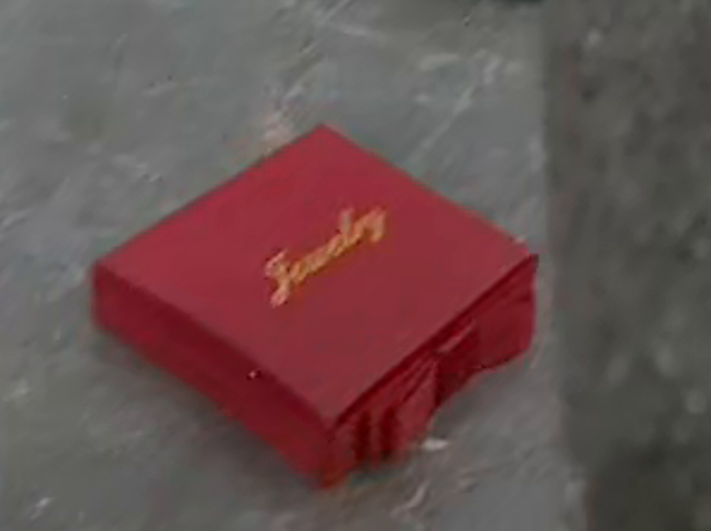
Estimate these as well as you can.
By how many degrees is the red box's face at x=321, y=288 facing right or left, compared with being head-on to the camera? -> right by 3 degrees
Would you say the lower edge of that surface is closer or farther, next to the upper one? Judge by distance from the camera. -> closer
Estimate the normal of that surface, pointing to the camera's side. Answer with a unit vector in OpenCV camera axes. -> x=0.05, y=-0.75, z=-0.66
